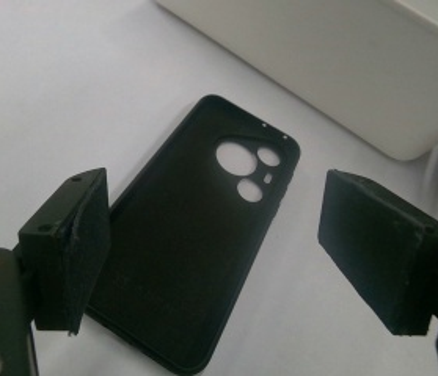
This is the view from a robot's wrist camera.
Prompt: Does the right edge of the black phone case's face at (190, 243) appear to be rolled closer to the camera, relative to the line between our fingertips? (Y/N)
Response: N

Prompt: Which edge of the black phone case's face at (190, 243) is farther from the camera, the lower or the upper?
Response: Upper

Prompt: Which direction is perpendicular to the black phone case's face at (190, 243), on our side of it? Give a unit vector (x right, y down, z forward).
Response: x=0.34, y=-0.52, z=-0.78

